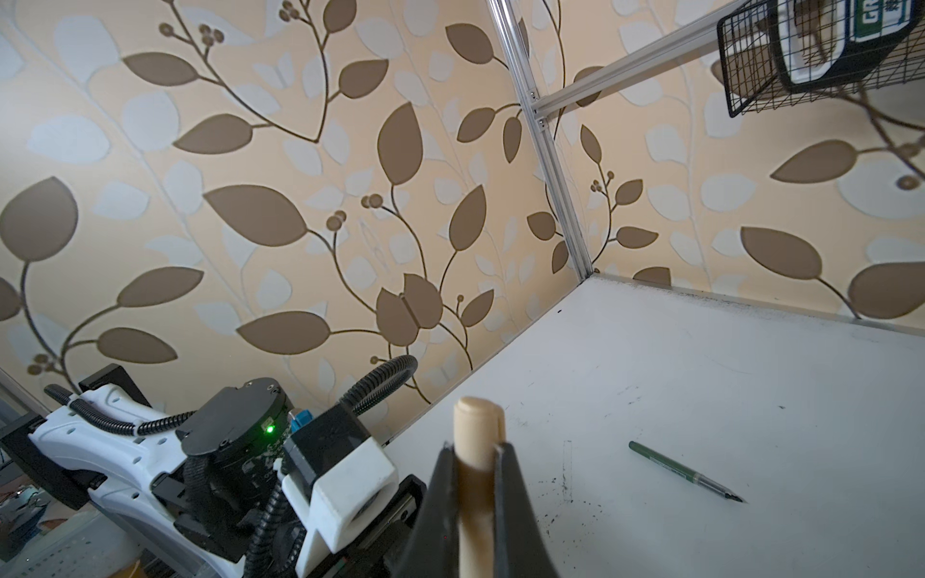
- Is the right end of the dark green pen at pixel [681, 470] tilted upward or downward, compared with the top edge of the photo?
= Down.
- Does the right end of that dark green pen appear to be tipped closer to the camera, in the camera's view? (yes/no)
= Yes.
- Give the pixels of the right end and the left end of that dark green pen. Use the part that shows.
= [744, 502] and [629, 443]
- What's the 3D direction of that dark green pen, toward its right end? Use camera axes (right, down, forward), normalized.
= x=0.55, y=0.10, z=-0.83
